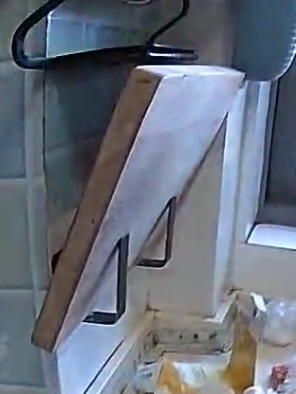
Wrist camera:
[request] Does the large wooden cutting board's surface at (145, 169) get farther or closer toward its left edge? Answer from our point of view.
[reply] closer
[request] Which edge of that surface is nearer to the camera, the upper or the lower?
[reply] upper
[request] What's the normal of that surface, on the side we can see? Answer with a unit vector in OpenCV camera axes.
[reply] [0.88, 0.42, -0.21]
